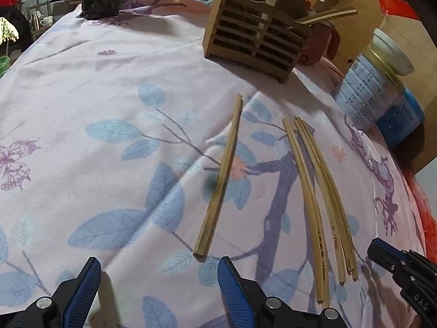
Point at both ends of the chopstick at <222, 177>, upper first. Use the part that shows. <240, 94> and <199, 258>
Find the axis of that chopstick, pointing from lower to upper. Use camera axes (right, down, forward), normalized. [0.21, -0.73, 0.65]
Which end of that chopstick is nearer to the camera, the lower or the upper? lower
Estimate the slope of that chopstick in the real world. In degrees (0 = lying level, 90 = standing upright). 0°
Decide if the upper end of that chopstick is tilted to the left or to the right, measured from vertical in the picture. right
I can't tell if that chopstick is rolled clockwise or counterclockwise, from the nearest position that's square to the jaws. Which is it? CW
